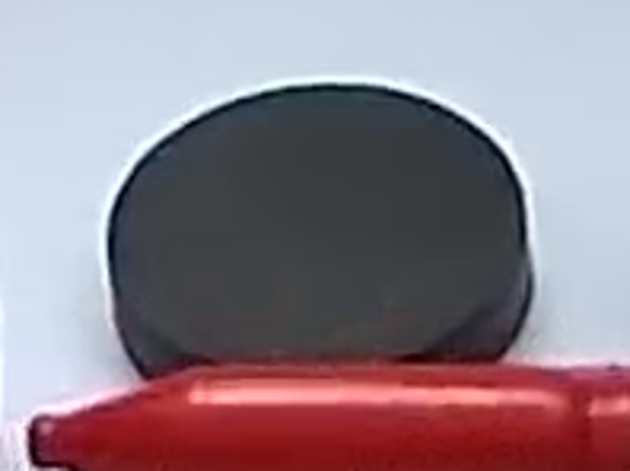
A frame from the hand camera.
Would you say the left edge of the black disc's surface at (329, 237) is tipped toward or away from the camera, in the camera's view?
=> away
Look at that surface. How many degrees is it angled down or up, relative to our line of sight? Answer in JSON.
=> {"direction": "up", "degrees": 43}
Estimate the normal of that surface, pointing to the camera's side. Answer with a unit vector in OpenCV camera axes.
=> (-0.11, -0.68, -0.72)
